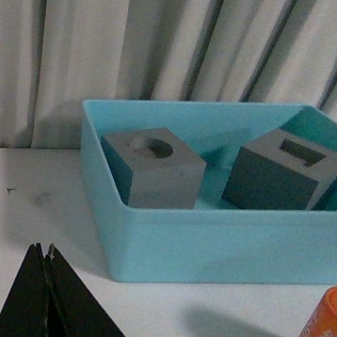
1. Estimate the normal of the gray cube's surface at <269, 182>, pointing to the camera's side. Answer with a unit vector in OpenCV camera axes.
[-0.58, 0.30, -0.76]
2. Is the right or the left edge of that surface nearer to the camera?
Right
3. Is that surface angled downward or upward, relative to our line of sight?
Down
